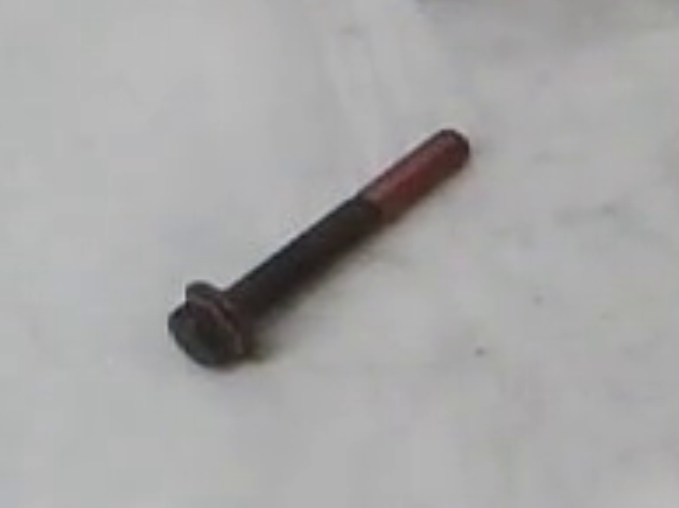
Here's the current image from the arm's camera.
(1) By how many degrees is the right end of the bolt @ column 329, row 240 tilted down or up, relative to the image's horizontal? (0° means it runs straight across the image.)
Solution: 37 degrees up
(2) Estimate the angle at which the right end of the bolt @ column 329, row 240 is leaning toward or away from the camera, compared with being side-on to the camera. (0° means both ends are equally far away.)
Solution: 18 degrees away
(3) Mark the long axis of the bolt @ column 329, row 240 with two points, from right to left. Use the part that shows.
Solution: column 464, row 138 and column 183, row 351
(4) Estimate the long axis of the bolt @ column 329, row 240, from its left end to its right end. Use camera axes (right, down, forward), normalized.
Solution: [0.73, -0.61, 0.31]
